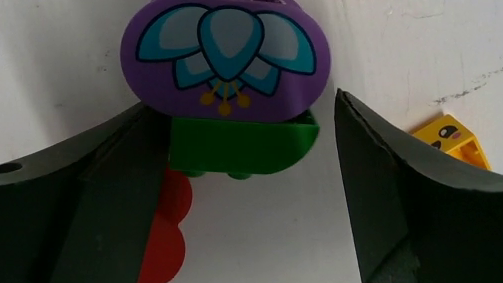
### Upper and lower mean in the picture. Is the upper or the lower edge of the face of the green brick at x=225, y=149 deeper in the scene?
the lower edge

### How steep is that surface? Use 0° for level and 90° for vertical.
9 degrees

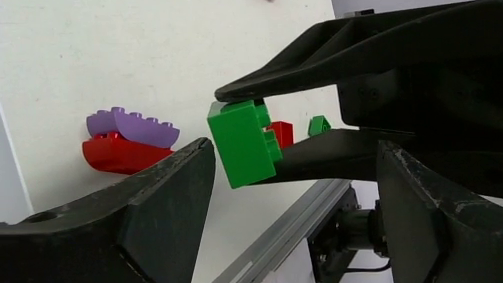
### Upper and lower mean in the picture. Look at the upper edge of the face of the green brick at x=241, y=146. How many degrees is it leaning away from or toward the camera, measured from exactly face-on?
18 degrees toward the camera

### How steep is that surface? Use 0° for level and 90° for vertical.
57 degrees

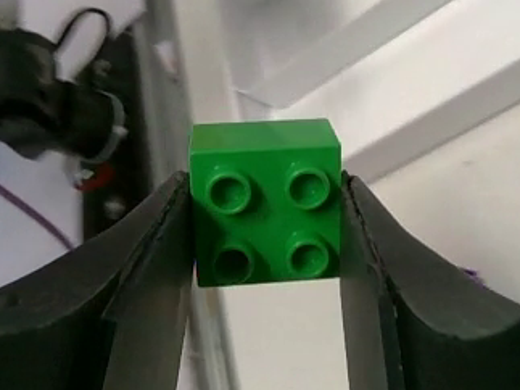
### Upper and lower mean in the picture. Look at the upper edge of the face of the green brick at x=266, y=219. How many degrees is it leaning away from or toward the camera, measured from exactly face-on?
21 degrees toward the camera

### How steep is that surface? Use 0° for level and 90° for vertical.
52 degrees

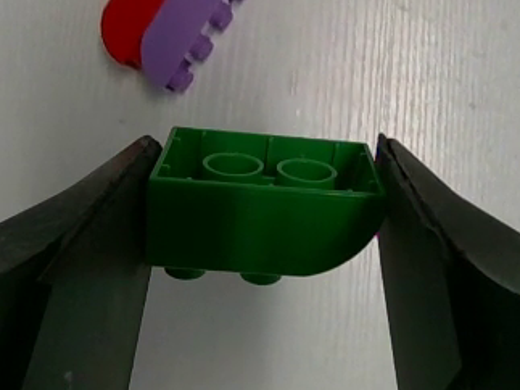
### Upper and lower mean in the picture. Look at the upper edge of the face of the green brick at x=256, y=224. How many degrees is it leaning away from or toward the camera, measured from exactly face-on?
31 degrees toward the camera

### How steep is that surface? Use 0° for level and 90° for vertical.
22 degrees

